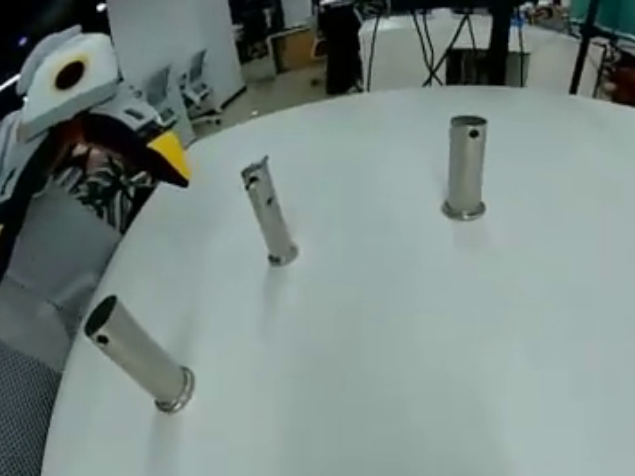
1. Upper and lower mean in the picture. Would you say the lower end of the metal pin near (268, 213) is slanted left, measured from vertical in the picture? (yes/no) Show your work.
Ends: lower (286, 264); upper (252, 163)
Result: no
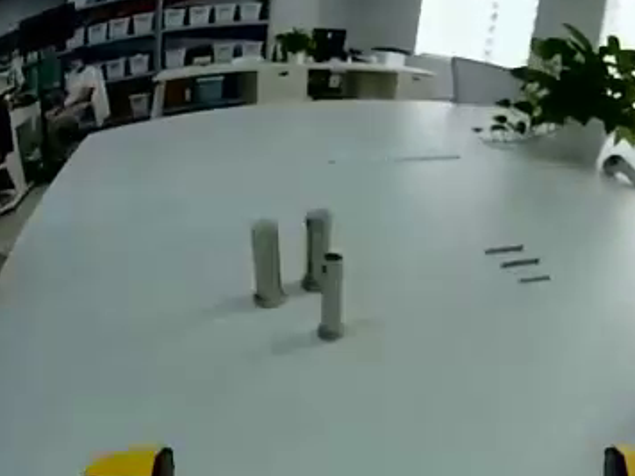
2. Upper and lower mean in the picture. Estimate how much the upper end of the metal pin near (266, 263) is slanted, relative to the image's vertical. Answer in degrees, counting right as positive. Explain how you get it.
Ends: upper (263, 219); lower (270, 307)
Result: -4
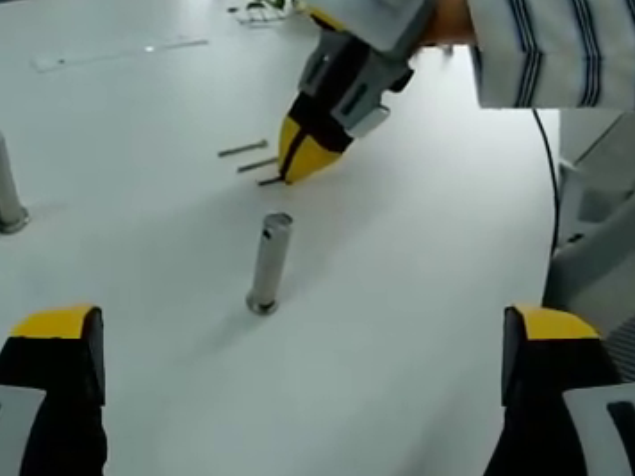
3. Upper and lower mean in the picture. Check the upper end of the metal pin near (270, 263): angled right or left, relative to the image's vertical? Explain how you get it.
Ends: upper (281, 212); lower (259, 314)
Result: right
